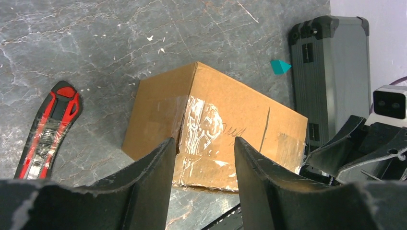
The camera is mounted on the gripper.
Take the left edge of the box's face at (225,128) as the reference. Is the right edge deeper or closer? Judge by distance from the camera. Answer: Deeper
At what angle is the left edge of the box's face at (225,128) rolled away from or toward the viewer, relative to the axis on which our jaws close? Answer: Toward by 35 degrees
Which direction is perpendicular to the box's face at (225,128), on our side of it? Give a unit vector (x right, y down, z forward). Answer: (0.56, 0.04, -0.83)
